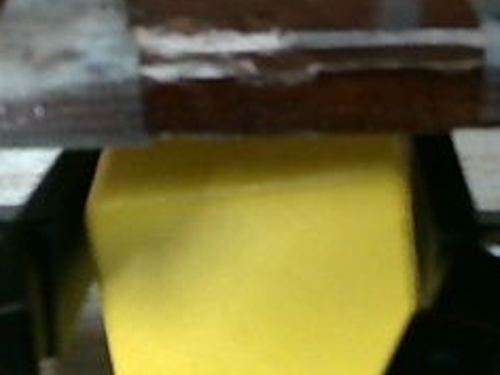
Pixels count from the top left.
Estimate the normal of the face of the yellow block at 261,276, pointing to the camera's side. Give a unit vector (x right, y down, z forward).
x=0.00, y=0.54, z=-0.84
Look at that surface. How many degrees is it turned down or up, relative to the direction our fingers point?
Down by 5 deg.
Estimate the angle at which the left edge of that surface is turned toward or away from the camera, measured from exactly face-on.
Toward the camera by 1 deg.
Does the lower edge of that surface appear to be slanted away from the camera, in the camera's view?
Yes.
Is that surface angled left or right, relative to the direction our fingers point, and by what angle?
Right by 4 deg.
